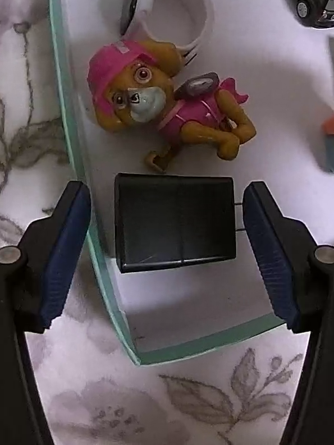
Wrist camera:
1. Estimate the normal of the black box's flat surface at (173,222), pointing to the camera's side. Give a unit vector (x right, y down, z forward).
[0.18, 0.00, -0.98]
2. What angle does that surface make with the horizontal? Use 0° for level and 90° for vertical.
2°
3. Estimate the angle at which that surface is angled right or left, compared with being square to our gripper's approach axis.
right by 11°
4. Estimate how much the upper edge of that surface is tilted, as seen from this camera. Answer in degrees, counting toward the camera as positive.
0
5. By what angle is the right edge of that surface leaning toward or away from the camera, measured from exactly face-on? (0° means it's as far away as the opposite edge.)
away from the camera by 12°
